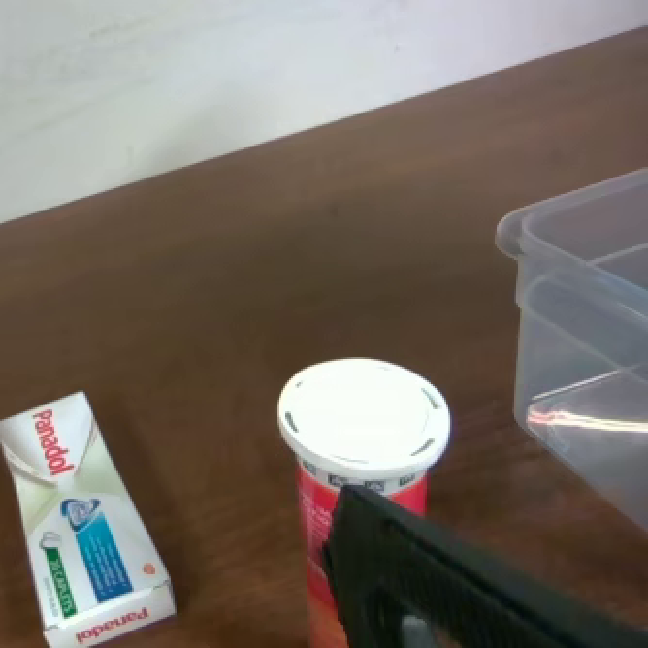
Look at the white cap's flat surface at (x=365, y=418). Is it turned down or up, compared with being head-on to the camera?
Up

